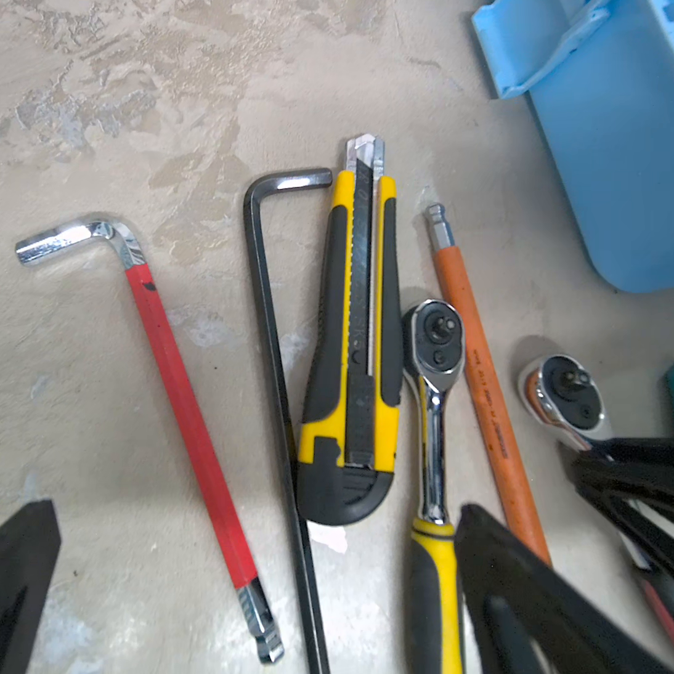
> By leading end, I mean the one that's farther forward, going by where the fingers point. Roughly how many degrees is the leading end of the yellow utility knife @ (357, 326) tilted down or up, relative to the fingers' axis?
up by 47°
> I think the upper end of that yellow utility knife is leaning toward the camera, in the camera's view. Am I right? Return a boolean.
false
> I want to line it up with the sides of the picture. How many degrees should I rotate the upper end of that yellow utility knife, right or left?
turn it left by 4°
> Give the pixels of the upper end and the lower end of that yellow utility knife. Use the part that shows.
(369, 134) and (343, 528)
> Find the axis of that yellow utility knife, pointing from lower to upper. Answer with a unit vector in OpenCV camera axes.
(0.09, -0.97, 0.21)
